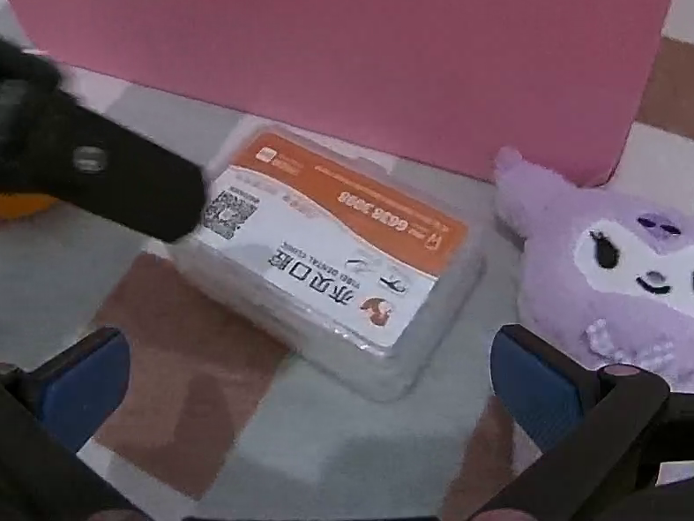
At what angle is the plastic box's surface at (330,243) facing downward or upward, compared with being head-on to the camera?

Up by 34°

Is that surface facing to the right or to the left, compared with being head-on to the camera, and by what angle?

Left by 5°

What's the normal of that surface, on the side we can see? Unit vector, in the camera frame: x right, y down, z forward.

[-0.05, -0.53, -0.85]

